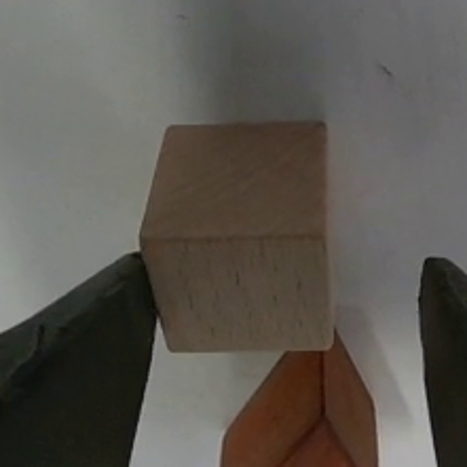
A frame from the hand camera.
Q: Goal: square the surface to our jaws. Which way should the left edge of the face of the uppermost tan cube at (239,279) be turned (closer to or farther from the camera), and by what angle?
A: Turn it closer to the camera by 2°
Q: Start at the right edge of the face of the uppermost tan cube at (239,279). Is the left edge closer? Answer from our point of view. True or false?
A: False
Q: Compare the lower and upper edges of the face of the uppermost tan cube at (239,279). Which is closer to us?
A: The upper edge
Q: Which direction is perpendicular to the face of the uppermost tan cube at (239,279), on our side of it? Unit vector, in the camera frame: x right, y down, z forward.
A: x=-0.12, y=0.69, z=-0.71
